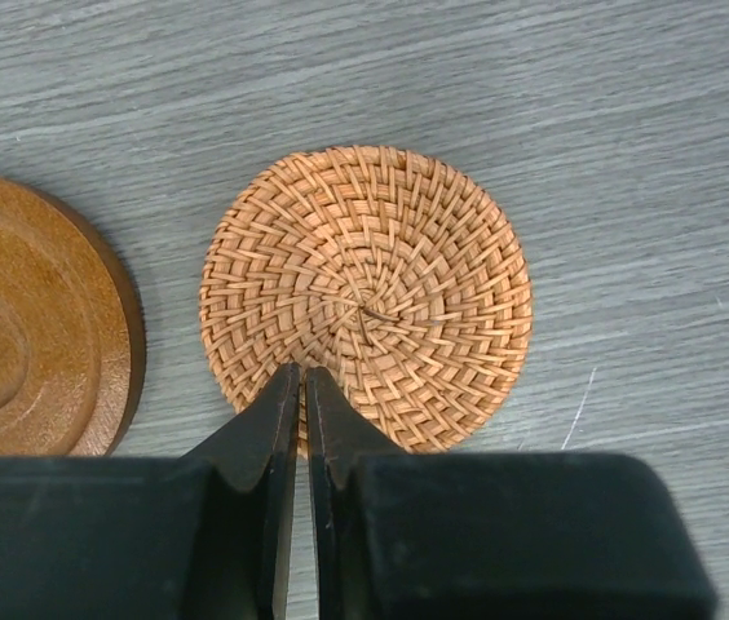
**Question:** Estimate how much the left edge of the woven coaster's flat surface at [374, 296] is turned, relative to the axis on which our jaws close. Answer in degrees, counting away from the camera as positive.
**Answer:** 4

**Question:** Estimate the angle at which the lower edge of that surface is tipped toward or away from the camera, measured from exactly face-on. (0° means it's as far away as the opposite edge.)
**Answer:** Away by 2°.

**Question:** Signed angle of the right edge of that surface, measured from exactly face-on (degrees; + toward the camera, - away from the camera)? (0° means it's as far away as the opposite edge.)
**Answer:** -3

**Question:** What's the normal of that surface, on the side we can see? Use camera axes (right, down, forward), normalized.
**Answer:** [0.03, 0.07, -1.00]

